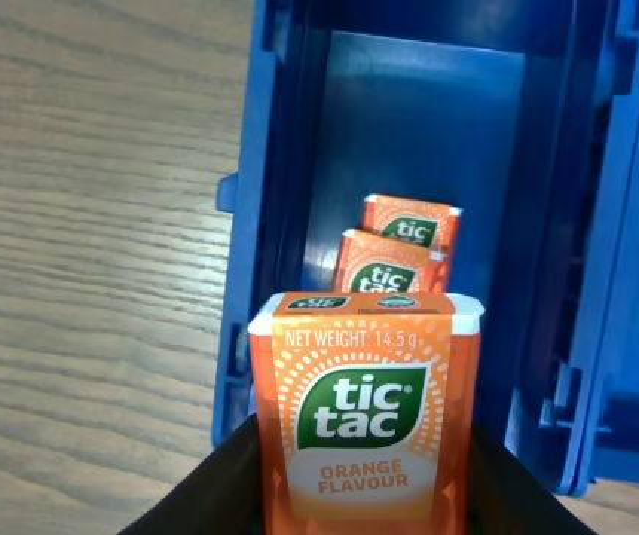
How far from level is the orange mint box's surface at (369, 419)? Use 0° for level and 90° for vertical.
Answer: 3°.
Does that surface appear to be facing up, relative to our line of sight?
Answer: No.
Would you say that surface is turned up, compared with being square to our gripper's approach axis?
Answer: Yes.
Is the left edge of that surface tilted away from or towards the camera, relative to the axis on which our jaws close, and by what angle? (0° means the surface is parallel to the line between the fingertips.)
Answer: 3° towards.
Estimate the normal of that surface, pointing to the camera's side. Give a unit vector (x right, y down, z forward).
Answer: [-0.10, 0.12, -0.99]
